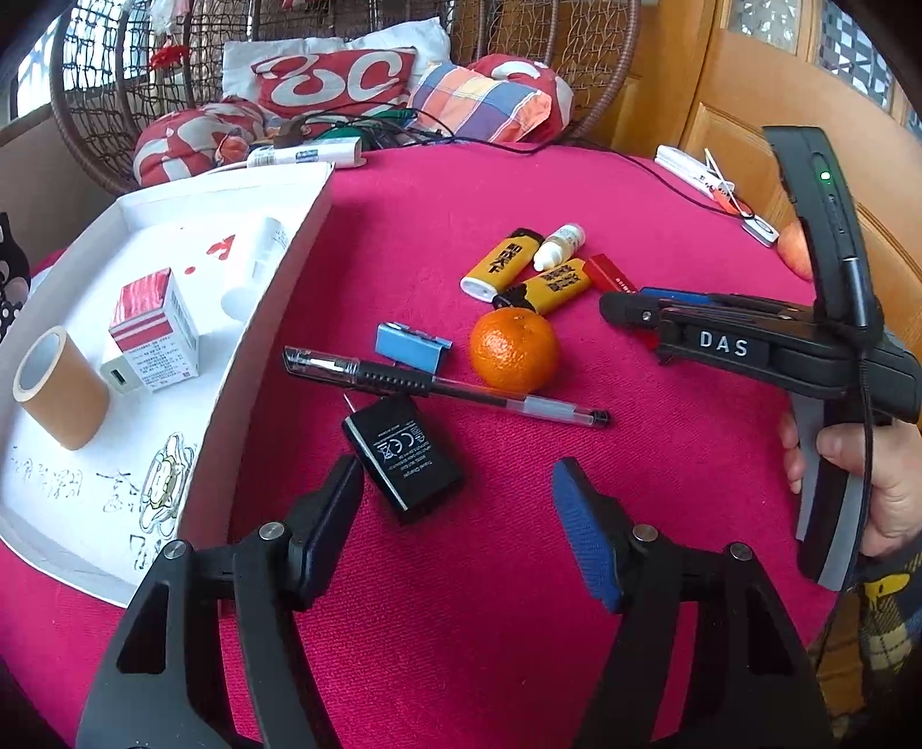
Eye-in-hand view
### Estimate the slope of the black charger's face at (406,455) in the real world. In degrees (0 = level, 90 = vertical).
4 deg

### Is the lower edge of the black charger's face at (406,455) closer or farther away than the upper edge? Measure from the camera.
Closer

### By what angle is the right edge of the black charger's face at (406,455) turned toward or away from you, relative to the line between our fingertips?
Away by 8 deg

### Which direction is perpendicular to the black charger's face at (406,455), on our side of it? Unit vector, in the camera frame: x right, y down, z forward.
(0.16, -0.59, -0.80)

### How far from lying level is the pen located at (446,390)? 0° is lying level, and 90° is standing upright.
10 deg

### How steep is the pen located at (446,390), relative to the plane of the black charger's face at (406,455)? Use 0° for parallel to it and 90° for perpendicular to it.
6 deg

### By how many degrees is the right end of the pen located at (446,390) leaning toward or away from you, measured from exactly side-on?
Away by 11 deg

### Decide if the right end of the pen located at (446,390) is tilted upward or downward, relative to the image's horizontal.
Down

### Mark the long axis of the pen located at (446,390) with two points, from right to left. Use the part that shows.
(612,419) and (281,359)

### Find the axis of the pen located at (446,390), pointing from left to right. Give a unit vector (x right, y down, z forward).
(0.97, 0.19, 0.18)

